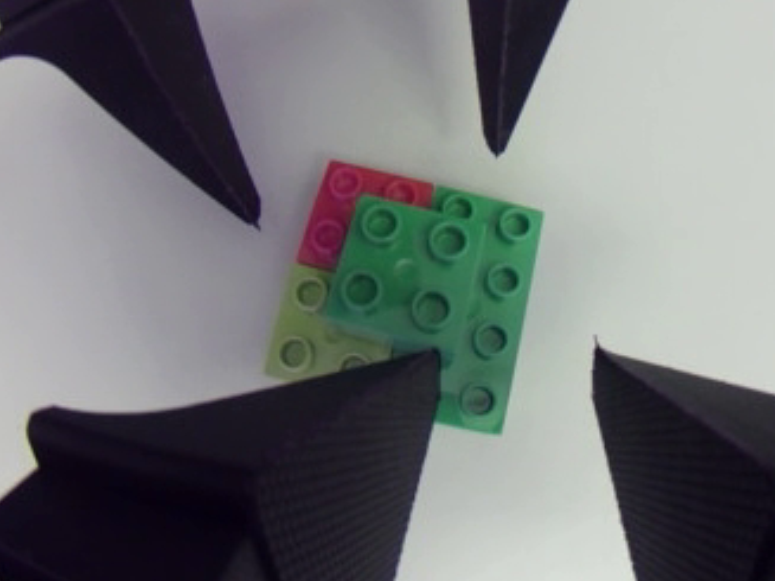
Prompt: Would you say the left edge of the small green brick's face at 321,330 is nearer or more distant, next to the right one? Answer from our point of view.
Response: more distant

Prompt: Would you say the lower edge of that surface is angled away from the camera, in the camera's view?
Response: no

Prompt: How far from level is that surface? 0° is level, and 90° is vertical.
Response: 2°

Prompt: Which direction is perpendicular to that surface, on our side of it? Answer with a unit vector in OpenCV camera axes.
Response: (-0.07, -0.27, -0.96)

